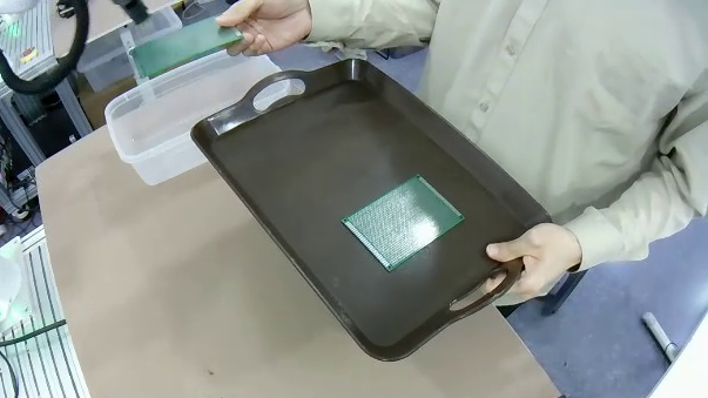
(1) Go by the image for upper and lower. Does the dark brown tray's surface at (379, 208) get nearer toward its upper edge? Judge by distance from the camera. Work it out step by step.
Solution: Normal (right, down, forward): x=0.07, y=-0.63, z=-0.78
Result: No.
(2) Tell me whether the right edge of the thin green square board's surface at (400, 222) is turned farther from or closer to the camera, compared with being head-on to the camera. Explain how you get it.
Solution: Normal (right, down, forward): x=0.07, y=-0.63, z=-0.77
Result: Farther from the camera.
